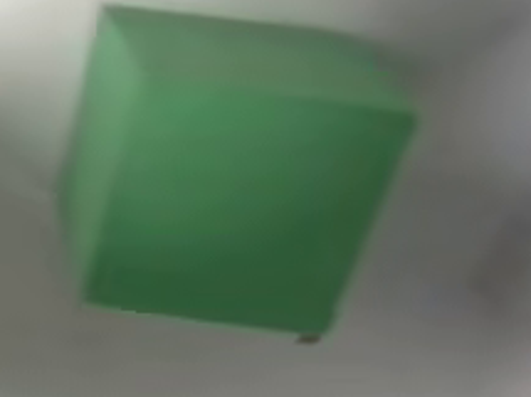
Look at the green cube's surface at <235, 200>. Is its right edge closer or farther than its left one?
Farther

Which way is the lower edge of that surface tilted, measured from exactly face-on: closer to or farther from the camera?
Farther from the camera

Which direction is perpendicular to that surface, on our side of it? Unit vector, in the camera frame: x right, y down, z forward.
(0.28, 0.40, -0.87)

